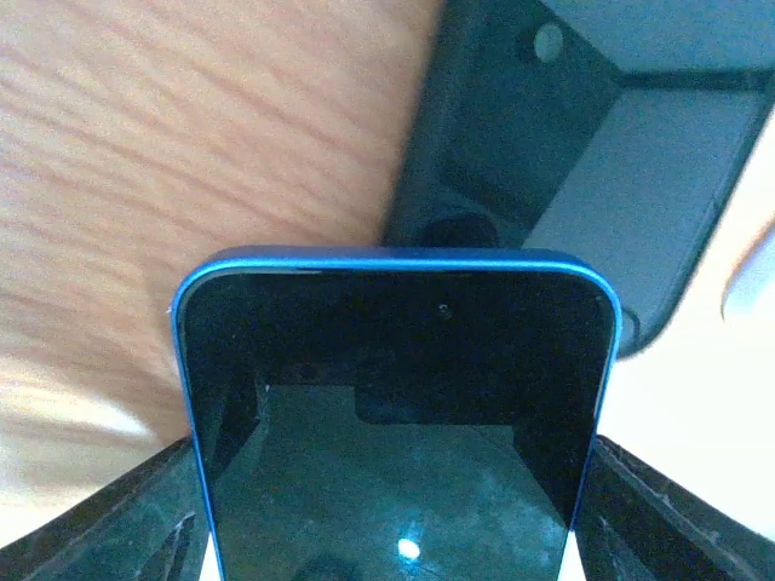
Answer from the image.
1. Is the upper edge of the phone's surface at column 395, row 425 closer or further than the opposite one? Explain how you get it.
Normal (right, down, forward): (0.04, 0.35, -0.93)
Result: closer
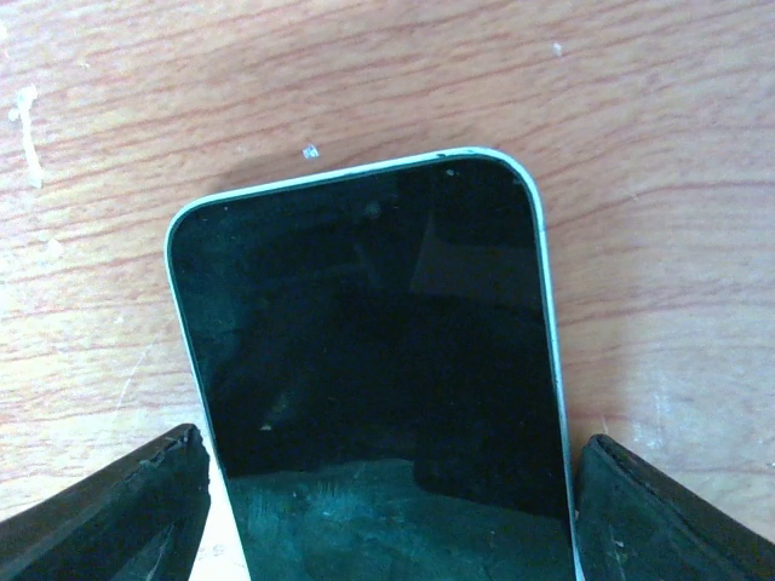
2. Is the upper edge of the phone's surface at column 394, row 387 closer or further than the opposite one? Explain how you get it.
Normal (right, down, forward): (-0.12, 0.21, -0.97)
Result: closer
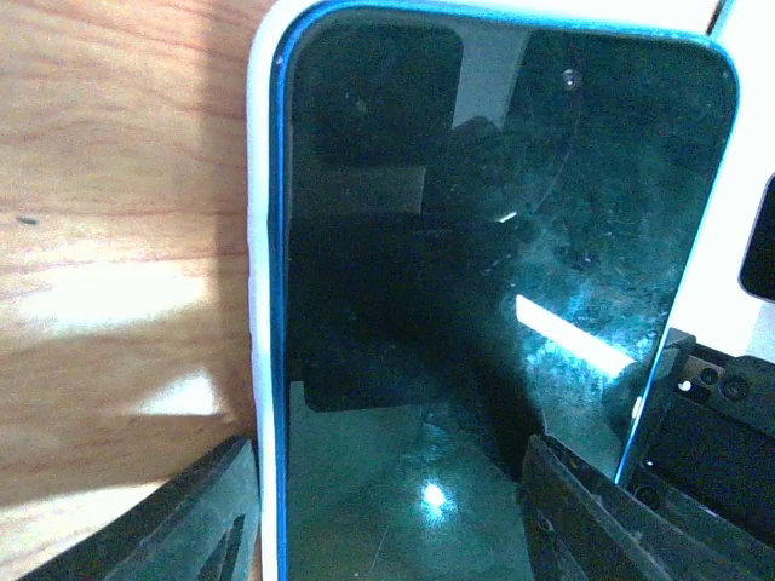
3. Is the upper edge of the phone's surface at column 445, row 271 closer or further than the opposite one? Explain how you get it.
Normal (right, down, forward): (0.31, 0.32, -0.90)
Result: closer
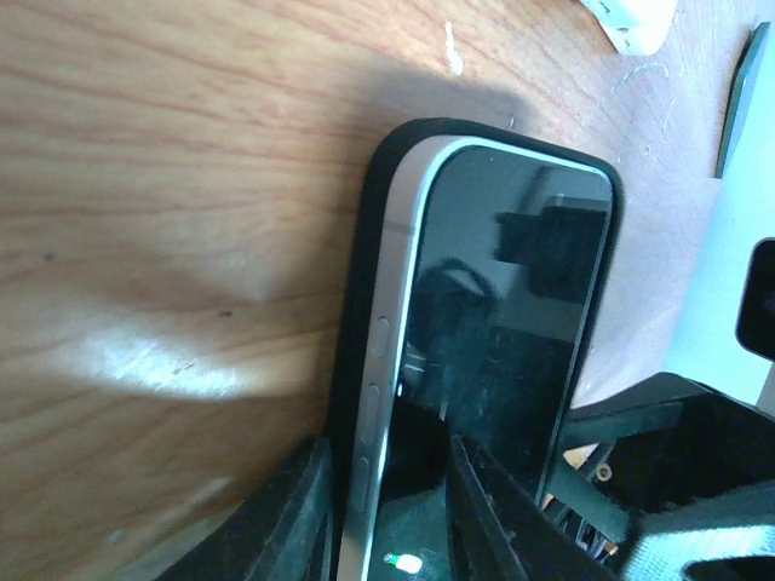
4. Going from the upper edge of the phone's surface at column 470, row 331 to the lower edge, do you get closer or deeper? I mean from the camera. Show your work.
Normal (right, down, forward): (0.61, 0.26, -0.75)
Result: deeper
